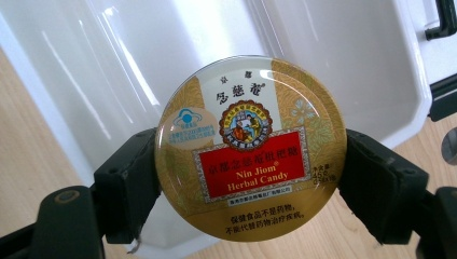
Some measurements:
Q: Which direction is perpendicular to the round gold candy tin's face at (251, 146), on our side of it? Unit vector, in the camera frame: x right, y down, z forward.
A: x=0.08, y=0.19, z=-0.98
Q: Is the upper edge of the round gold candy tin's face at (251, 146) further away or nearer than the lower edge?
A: nearer
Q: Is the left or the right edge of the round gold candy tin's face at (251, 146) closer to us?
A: the left edge
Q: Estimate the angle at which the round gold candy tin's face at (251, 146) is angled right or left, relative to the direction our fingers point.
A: right by 4 deg
